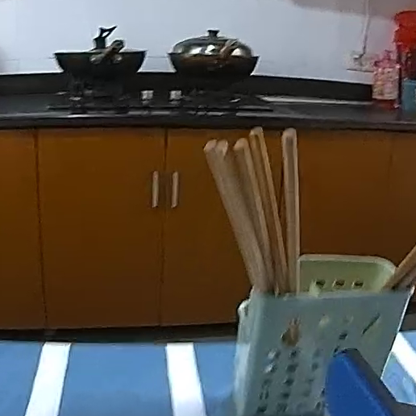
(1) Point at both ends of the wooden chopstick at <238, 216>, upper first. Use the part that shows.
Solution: <211, 140> and <263, 292>
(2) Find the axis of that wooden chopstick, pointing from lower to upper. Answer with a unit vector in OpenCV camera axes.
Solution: [-0.30, -0.77, -0.57]
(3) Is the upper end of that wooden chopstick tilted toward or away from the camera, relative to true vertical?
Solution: Toward
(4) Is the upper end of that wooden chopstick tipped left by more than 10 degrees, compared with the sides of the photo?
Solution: Yes
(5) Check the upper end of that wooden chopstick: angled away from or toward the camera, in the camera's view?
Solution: Toward
